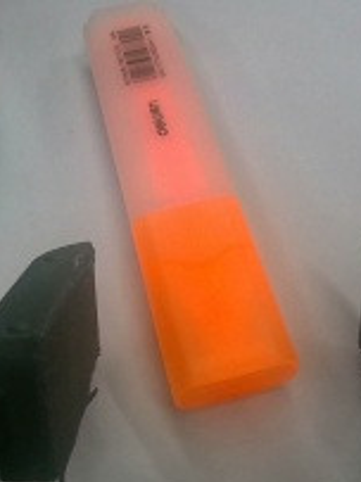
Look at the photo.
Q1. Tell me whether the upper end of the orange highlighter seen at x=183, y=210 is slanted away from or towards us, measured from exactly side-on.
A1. Away.

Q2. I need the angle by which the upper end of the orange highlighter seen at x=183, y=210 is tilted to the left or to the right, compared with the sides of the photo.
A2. 18 degrees left.

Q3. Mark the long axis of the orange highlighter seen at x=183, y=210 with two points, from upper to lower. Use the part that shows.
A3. x=117, y=5 and x=242, y=396

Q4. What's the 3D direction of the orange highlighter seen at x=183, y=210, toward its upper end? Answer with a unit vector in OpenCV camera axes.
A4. (-0.24, -0.79, 0.56)

